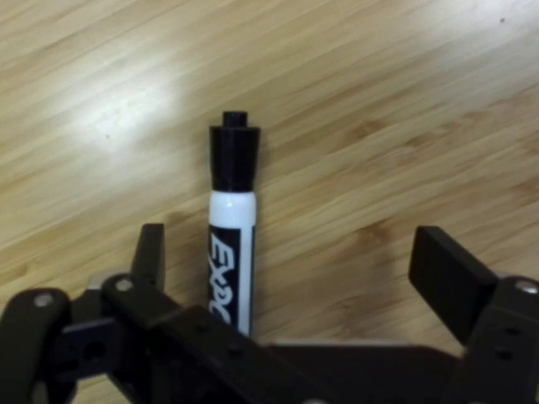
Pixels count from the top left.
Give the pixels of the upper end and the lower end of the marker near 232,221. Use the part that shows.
235,112 and 230,335
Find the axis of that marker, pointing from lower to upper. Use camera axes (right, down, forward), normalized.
x=0.03, y=-0.99, z=-0.15
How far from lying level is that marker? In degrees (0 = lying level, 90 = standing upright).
3°
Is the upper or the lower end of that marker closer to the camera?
Upper
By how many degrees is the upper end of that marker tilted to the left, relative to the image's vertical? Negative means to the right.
-1
